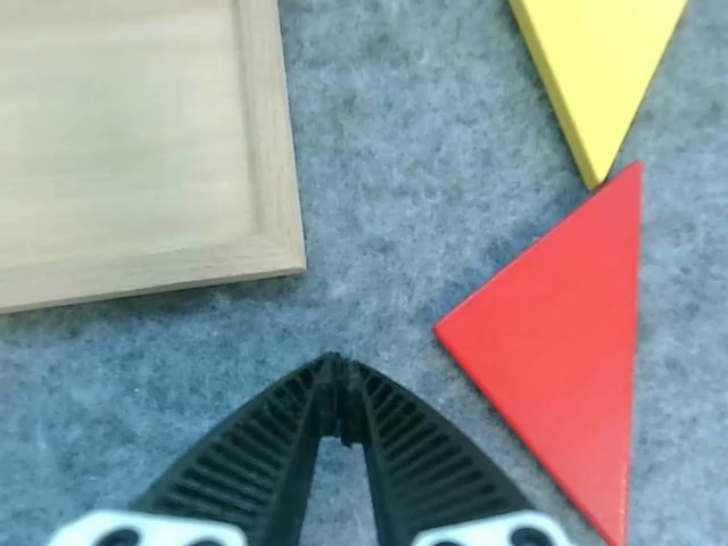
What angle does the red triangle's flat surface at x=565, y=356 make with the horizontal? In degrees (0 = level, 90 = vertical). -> 1 degree
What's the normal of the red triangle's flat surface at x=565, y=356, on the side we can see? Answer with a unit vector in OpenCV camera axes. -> [-0.07, -0.16, -0.98]
